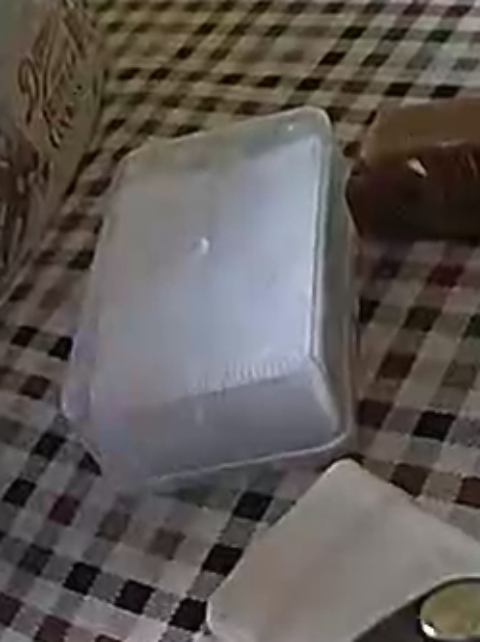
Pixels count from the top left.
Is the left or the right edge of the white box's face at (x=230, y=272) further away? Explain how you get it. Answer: Normal (right, down, forward): (-0.34, -0.65, -0.68)
Result: Left.
